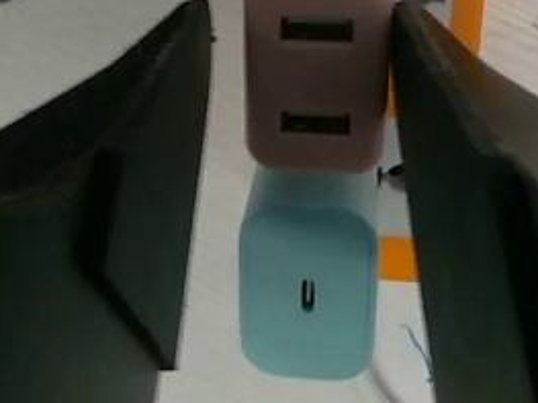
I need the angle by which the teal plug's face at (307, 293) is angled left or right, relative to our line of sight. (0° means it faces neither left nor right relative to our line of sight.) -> left by 6 degrees
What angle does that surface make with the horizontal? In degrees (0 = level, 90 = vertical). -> 1 degree
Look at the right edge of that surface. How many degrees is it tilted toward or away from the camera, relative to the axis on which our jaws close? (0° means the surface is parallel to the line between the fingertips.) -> toward by 4 degrees
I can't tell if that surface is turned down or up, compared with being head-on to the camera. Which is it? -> down
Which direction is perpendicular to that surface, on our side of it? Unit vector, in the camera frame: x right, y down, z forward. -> [-0.11, 0.59, -0.80]
